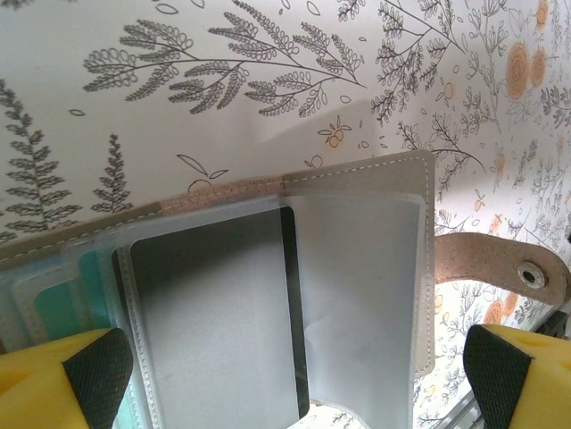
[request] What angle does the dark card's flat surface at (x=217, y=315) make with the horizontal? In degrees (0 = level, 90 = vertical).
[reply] 4°
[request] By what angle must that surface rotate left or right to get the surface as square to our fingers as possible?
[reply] turn it 39° left
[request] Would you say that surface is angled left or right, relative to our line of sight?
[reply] right
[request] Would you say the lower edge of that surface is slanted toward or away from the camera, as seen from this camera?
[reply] away
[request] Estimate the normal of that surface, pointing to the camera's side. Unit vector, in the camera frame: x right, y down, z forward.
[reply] (0.59, 0.10, -0.80)
